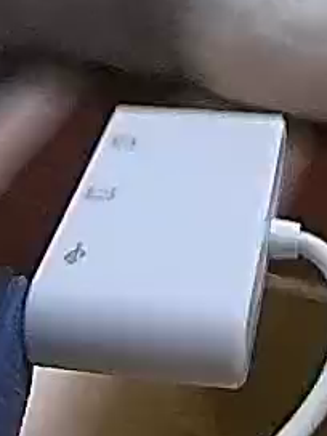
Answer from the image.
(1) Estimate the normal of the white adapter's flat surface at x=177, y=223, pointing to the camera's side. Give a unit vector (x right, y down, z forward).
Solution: x=0.00, y=-0.80, z=-0.60
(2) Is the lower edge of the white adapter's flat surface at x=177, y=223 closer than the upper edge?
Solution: yes
